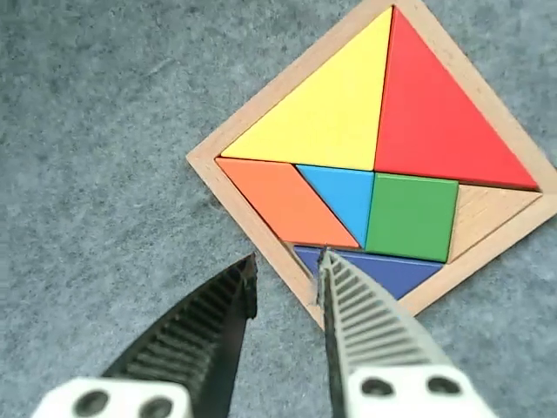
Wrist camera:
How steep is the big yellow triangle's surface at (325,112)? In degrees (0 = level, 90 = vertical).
1 degree.
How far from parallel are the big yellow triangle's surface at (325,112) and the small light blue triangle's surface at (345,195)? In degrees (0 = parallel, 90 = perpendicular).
1 degree.
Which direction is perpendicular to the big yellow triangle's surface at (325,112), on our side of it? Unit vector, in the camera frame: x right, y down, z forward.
(-0.12, 0.08, -0.99)
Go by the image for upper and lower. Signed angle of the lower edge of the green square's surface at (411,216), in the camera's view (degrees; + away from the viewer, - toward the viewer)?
5
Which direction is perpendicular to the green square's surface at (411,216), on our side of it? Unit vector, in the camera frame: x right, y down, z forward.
(-0.10, 0.07, -0.99)
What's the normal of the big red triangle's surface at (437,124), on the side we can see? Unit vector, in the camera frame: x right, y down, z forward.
(-0.09, 0.08, -0.99)
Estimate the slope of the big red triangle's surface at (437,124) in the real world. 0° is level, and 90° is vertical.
1 degree.
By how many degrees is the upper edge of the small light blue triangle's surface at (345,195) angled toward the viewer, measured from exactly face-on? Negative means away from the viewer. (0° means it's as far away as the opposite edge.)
2
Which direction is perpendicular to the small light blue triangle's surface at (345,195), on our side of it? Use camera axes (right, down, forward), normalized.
(-0.11, 0.06, -0.99)
